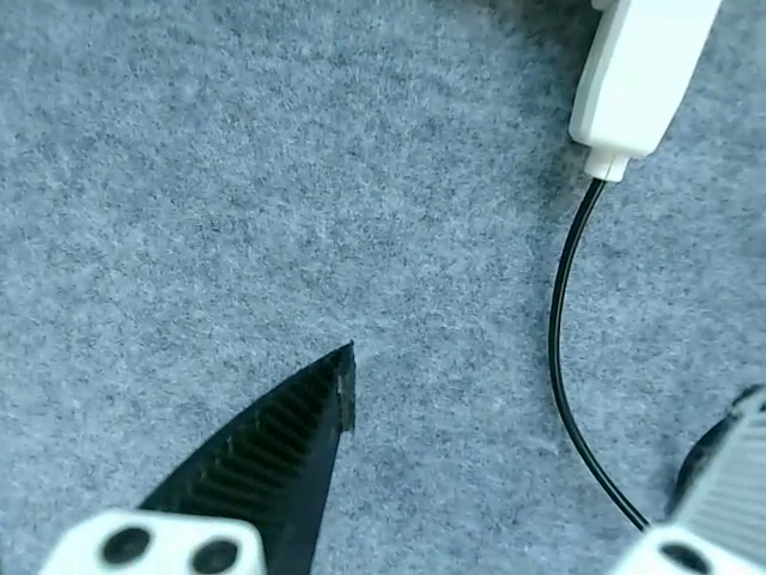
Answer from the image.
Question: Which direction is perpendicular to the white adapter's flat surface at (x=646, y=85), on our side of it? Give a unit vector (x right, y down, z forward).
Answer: x=-0.14, y=0.33, z=-0.93

